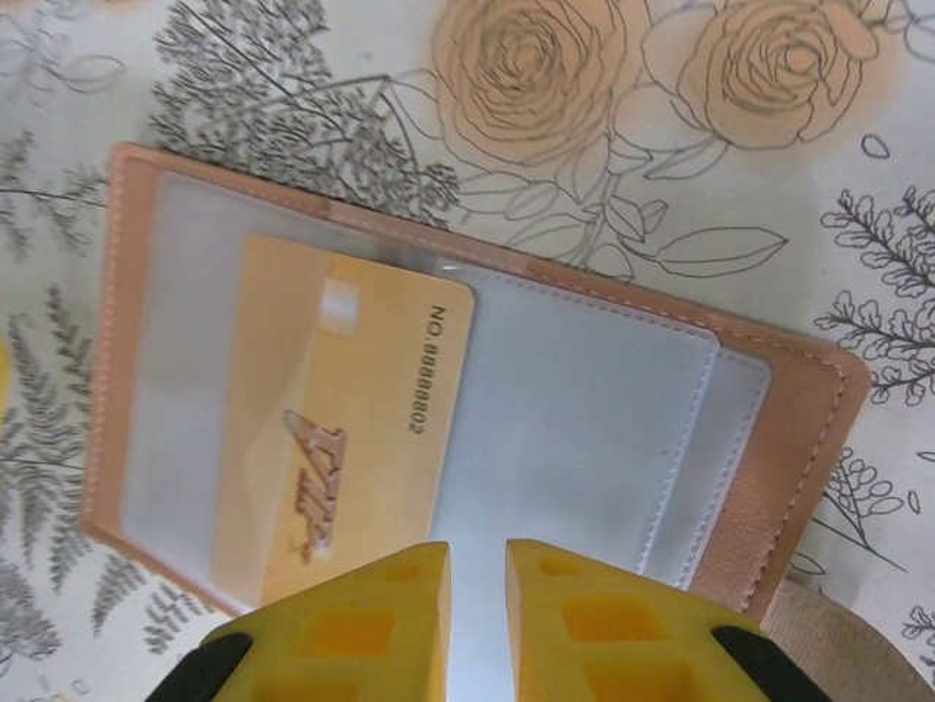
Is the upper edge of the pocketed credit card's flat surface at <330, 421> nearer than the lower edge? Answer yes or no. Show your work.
Normal (right, down, forward): x=-0.35, y=0.14, z=-0.92
Result: yes
